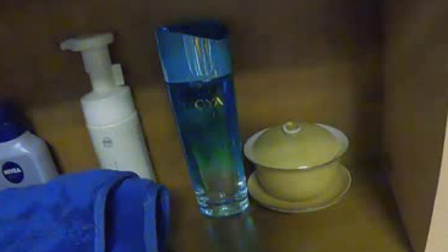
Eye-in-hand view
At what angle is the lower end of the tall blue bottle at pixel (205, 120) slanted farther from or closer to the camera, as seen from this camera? 27° farther from the camera.
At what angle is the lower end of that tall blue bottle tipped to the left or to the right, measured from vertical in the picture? 12° to the right.
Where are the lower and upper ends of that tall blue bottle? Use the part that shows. (228, 217) and (187, 22)
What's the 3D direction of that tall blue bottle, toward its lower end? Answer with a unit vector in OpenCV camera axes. (0.15, 0.88, 0.45)
